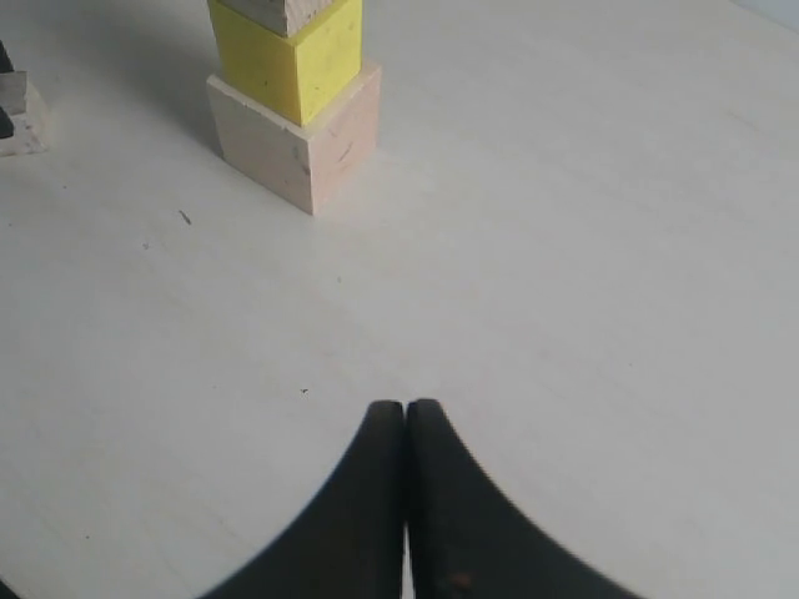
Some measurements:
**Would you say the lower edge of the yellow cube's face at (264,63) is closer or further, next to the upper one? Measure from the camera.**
Further.

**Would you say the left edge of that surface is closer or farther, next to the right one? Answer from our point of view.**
Farther.

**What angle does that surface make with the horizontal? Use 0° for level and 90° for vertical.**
90°.

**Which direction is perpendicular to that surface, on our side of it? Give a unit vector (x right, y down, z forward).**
x=-0.53, y=0.74, z=-0.41

